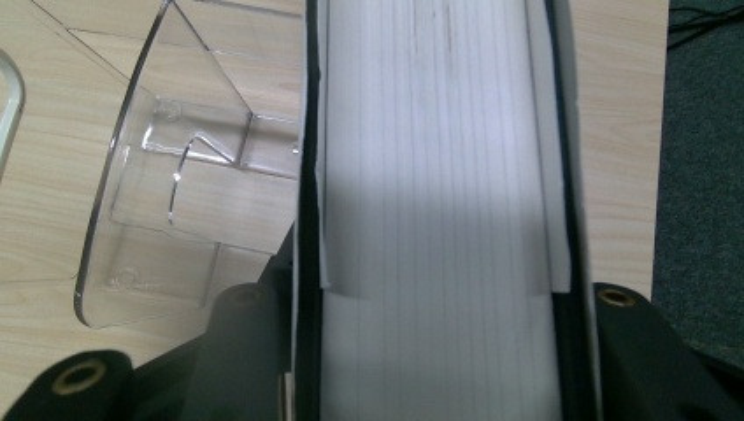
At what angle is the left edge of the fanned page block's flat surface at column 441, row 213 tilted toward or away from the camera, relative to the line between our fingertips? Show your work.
Normal (right, down, forward): (-0.02, -0.11, -0.99)
Line between the fingertips: (1.00, 0.01, 0.01)
Result: 2° away

